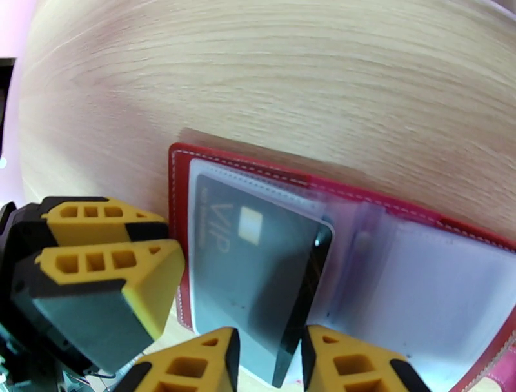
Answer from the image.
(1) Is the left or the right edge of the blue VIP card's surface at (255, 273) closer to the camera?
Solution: Right.
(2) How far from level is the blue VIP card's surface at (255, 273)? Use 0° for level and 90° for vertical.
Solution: 5 degrees.
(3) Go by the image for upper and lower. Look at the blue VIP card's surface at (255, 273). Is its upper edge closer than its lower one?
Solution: Yes.
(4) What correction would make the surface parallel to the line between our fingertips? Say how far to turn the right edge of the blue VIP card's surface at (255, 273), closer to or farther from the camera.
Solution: Turn it 32 degrees farther from the camera.
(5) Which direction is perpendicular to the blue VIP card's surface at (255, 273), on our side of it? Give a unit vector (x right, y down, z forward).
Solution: (-0.56, 0.21, -0.81)
